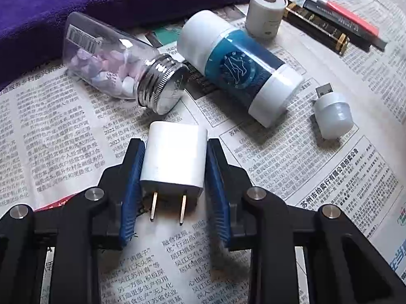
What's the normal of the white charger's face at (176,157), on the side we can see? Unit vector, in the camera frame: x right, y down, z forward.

(0.18, -0.32, -0.93)

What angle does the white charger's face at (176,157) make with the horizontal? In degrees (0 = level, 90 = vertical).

6 degrees.

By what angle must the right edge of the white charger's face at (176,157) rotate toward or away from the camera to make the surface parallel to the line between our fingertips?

Turn it toward the camera by 4 degrees.

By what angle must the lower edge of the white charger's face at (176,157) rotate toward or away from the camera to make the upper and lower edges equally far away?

Turn it away from the camera by 18 degrees.

